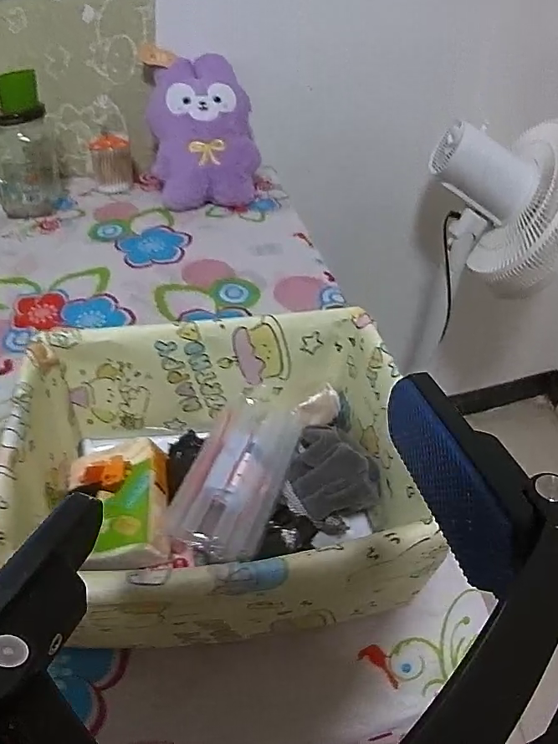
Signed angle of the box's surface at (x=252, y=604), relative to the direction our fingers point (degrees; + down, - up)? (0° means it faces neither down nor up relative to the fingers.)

13

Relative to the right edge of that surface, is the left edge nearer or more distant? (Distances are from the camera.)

Nearer.

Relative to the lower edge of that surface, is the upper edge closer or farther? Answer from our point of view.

Closer.

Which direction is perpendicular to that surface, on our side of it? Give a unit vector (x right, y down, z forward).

[0.24, 0.68, -0.69]

